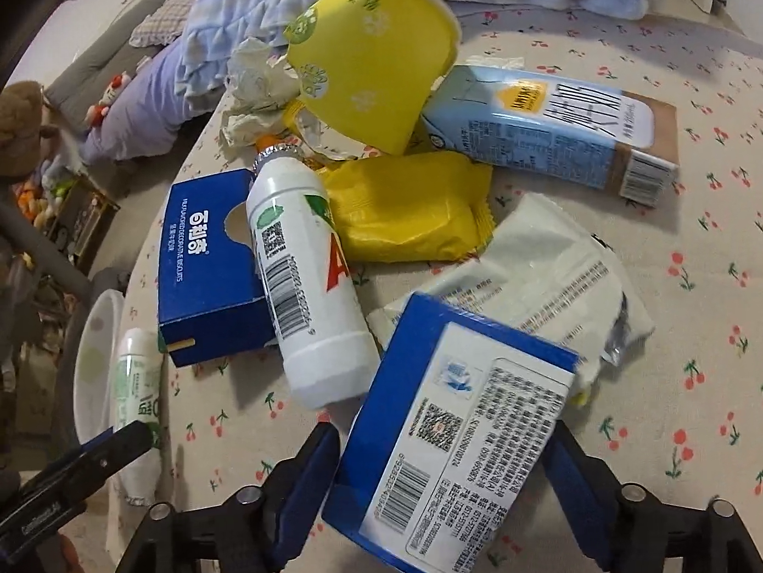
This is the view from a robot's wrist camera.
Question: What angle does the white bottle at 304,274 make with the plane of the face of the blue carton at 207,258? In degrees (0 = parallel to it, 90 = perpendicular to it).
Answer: 14°

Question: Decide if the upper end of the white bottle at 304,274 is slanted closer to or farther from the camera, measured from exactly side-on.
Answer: Farther from the camera

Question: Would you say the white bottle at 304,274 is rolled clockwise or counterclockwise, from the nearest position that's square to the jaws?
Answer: Counterclockwise

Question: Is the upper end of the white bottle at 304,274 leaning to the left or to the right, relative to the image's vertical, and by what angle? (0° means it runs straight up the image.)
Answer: 15° to the left

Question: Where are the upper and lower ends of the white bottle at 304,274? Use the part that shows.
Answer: 276,145 and 344,400

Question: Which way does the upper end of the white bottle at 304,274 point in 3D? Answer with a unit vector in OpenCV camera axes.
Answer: [-0.31, -0.93, 0.21]

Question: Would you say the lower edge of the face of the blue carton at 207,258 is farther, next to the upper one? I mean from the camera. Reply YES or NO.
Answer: NO

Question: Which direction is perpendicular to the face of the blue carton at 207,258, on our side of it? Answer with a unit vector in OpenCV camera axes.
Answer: [0.23, -0.52, -0.82]

